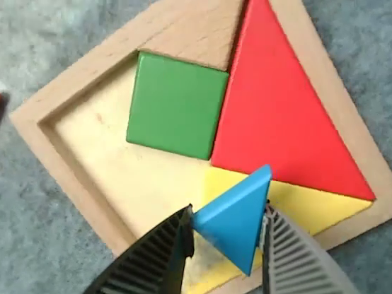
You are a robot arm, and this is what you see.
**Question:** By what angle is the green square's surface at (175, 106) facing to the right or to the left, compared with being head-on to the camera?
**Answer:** Left by 13°

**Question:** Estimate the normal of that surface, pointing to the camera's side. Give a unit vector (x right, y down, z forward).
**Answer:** [-0.17, 0.20, -0.97]

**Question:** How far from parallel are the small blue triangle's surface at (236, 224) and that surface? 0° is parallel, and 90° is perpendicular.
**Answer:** 10°

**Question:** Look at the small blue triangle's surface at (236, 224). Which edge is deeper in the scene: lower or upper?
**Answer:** Lower

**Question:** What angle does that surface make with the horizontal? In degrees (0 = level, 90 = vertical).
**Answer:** 10°

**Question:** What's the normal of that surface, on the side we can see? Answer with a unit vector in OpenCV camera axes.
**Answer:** [-0.16, 0.37, -0.91]

